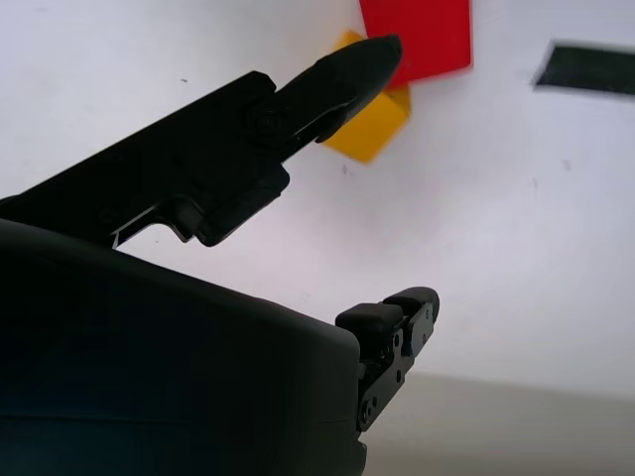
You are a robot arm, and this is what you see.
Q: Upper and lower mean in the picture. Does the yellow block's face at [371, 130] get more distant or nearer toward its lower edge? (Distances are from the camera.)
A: More distant.
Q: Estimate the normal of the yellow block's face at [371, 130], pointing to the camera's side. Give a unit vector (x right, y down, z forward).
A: [-0.09, 0.82, -0.57]
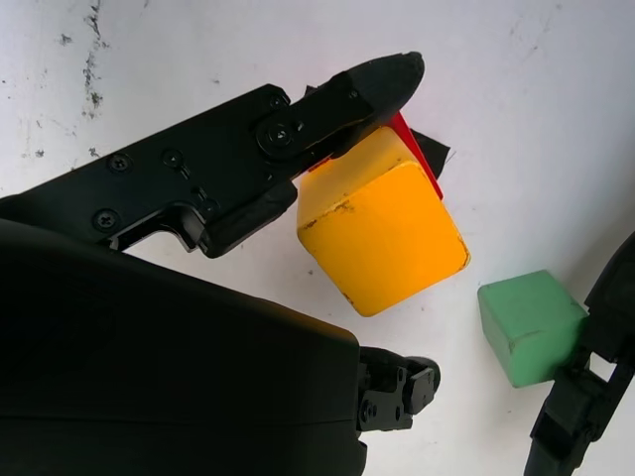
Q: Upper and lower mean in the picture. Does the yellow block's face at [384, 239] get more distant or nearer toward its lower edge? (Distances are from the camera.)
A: More distant.
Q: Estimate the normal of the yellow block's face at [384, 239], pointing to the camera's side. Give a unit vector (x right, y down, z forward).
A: [0.02, 0.47, -0.88]
